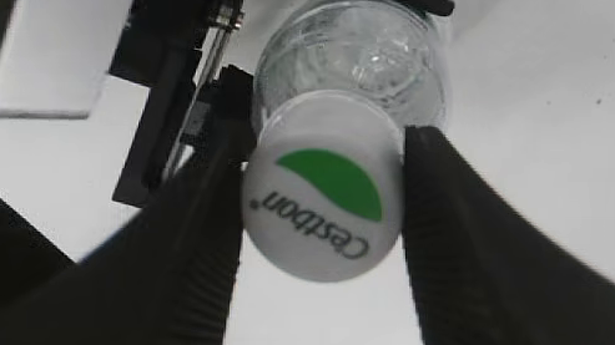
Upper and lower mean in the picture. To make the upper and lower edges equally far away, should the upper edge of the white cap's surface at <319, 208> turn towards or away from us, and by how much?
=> turn it away from us by 25°
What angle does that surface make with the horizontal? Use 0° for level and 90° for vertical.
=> 7°
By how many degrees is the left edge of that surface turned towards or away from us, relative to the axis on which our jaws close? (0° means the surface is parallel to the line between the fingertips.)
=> away by 1°
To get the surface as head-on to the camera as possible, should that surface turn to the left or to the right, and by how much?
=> 0°
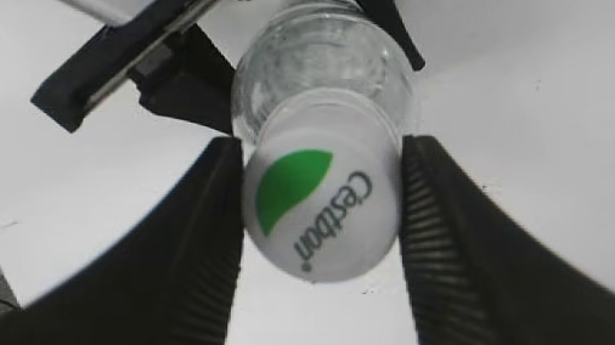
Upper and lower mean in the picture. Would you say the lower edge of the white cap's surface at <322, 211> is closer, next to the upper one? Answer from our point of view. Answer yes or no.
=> no
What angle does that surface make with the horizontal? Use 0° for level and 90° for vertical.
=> 10°
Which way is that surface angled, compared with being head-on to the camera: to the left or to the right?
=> left
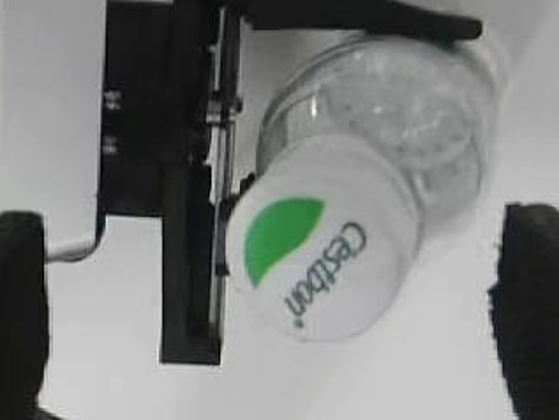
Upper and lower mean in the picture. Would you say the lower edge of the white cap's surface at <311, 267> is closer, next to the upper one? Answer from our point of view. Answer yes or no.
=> no
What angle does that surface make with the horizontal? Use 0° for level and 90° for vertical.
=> 2°
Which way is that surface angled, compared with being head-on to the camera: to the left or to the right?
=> left
